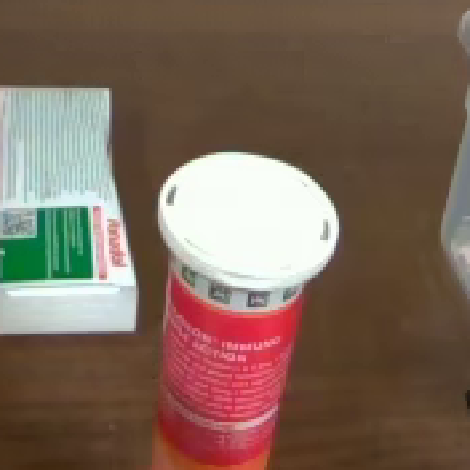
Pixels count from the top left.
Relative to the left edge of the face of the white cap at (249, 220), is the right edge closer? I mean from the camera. no
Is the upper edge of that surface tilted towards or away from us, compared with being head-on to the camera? away
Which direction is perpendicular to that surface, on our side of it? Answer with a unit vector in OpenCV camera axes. [0.14, -0.65, -0.75]
